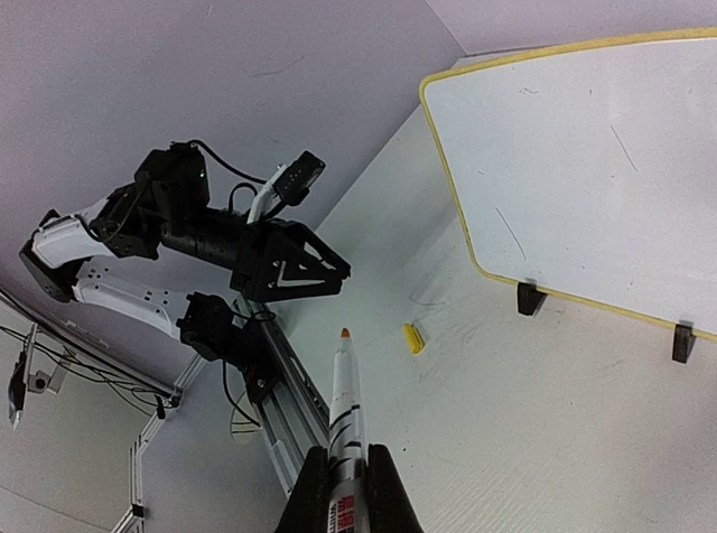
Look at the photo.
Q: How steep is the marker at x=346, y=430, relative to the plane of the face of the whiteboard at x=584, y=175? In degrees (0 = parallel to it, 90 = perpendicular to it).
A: 34°.
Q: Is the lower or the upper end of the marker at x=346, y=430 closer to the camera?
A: Lower.
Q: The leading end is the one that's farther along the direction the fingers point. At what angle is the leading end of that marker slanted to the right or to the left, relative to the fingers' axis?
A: 0°.
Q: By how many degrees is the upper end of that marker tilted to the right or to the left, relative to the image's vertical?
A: 0°.
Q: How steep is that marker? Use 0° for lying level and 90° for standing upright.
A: 12°.
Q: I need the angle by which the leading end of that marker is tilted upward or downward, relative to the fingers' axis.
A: 2° up.
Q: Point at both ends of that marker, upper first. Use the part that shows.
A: x=347, y=328 and x=346, y=532
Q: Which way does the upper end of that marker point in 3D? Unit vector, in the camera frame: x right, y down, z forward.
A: x=-0.02, y=-0.48, z=0.88
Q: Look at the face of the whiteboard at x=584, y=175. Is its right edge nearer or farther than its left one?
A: Nearer.
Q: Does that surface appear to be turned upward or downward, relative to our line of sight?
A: Down.
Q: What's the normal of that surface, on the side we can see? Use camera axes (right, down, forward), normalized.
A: x=-0.76, y=0.53, z=-0.37
